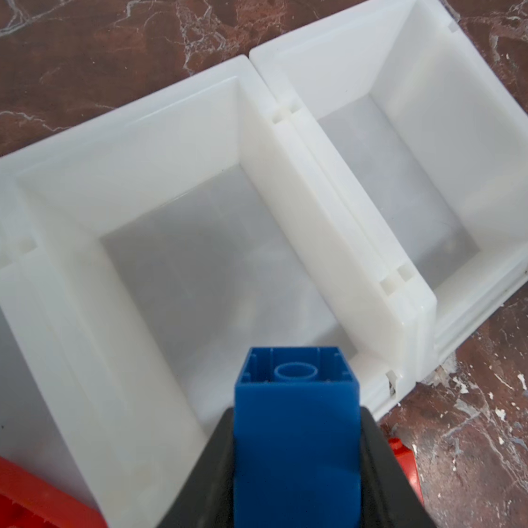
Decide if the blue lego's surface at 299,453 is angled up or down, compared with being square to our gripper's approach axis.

up

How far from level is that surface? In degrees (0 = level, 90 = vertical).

13°

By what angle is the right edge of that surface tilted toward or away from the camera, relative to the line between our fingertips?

away from the camera by 2°

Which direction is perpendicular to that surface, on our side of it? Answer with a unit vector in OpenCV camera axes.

(-0.06, -0.01, -1.00)

